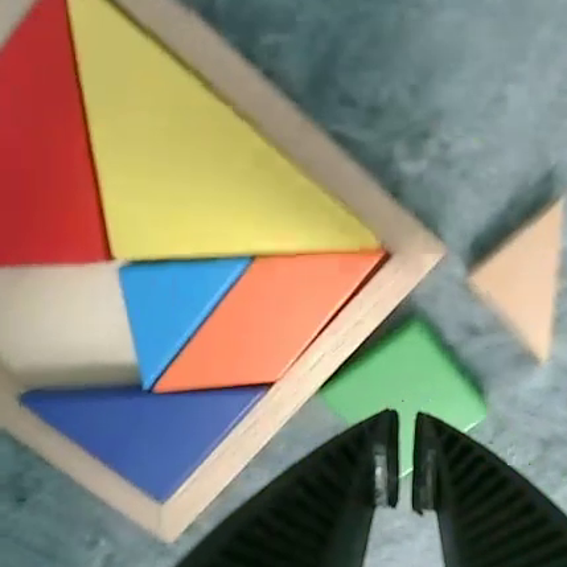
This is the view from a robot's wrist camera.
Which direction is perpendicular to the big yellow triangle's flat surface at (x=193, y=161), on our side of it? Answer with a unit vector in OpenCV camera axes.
[-0.19, 0.16, -0.97]
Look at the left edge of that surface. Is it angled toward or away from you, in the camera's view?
Away from me
